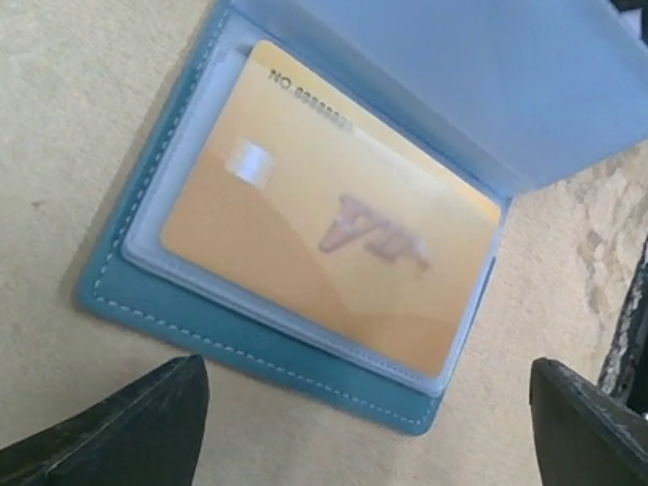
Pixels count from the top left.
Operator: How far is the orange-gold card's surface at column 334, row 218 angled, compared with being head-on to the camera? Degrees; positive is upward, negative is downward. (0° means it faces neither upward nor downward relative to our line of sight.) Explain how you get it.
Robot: Normal (right, down, forward): [0.48, -0.01, -0.88]
Result: 2
